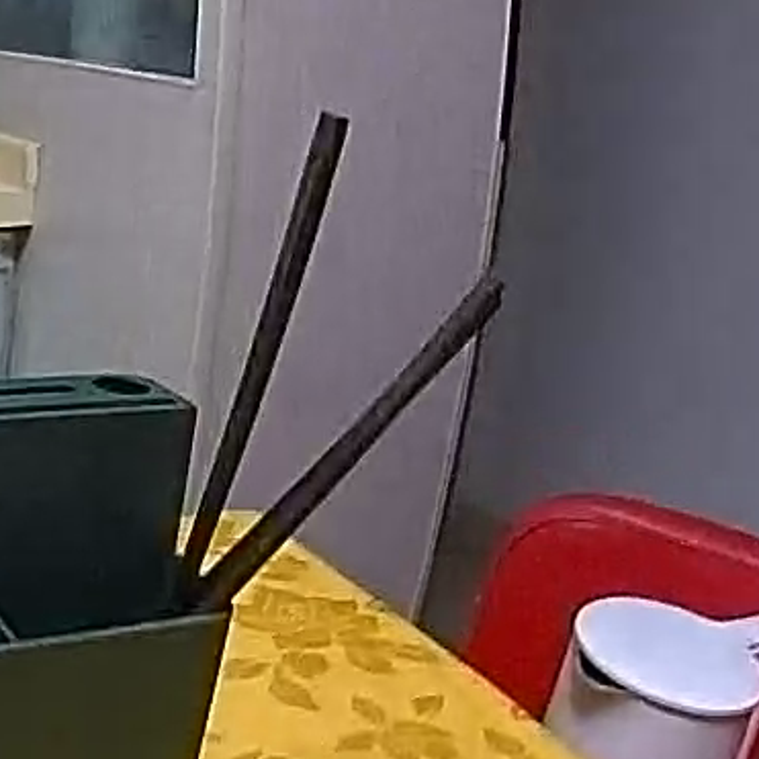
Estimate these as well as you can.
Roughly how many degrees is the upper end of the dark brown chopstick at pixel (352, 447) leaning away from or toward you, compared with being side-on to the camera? 0 degrees
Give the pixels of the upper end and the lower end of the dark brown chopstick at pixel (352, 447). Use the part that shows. (501, 282) and (196, 608)
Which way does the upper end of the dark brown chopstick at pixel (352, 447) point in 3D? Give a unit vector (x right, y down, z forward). (0.69, -0.72, 0.06)
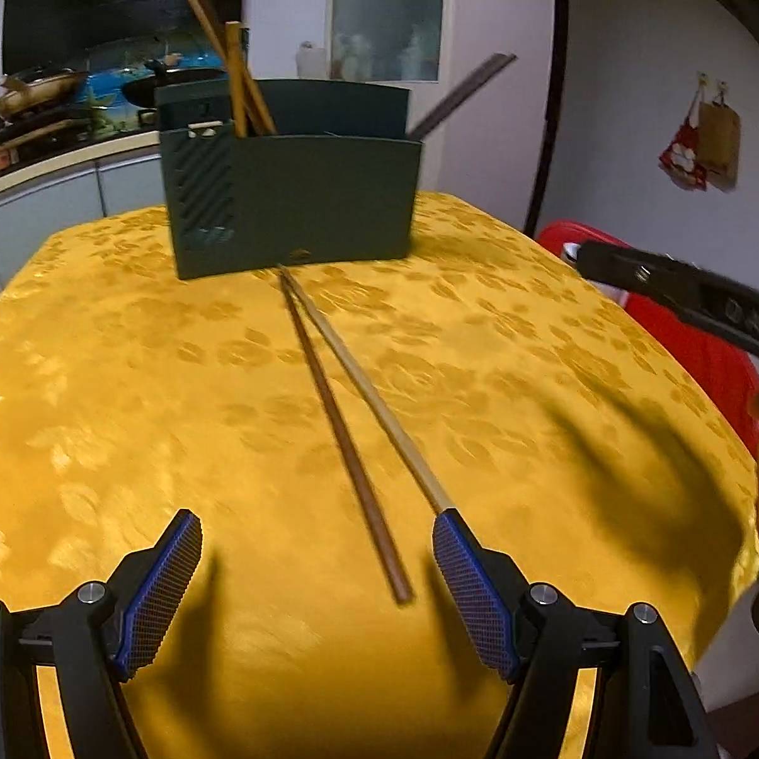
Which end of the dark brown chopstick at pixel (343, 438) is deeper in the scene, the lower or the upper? upper
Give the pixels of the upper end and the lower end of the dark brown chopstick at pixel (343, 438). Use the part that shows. (277, 274) and (406, 604)
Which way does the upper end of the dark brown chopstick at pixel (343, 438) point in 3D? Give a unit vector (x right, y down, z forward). (-0.35, -0.63, 0.69)
